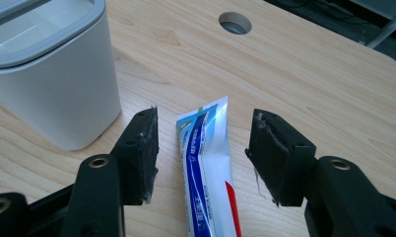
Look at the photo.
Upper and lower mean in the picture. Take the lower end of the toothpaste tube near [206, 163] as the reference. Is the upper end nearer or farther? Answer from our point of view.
Farther.
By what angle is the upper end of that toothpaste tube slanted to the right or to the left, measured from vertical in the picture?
To the left by 2°.
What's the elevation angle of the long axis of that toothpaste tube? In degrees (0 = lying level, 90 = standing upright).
0°.
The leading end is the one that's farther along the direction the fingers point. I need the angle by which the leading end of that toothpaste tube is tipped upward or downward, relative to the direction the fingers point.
Upward by 44°.
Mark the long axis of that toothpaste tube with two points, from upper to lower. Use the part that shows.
[204, 98] and [210, 236]
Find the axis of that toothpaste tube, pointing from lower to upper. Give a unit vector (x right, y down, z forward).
x=-0.02, y=-0.88, z=0.48
